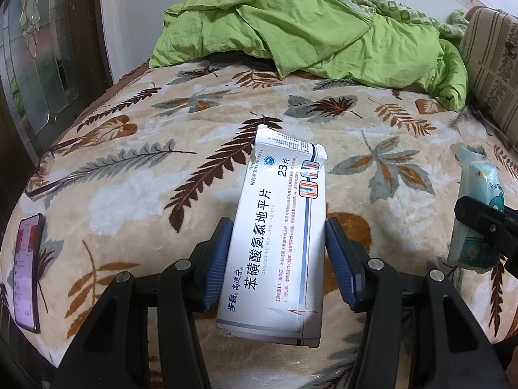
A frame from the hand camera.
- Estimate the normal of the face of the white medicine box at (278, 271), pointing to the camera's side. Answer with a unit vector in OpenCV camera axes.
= x=0.06, y=-0.53, z=-0.85
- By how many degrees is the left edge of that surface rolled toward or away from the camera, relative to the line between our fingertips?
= 7° toward
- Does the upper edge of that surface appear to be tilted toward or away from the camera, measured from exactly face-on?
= Away
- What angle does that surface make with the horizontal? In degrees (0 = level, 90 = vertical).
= 10°
